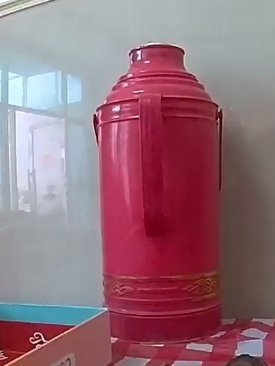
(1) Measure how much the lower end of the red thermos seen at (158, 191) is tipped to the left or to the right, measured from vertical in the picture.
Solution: right by 2°
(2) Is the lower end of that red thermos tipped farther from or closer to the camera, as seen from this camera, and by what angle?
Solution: 0°
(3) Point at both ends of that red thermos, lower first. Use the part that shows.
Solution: (163, 341) and (155, 43)
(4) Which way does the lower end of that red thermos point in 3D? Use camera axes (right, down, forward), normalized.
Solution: x=0.04, y=1.00, z=-0.02
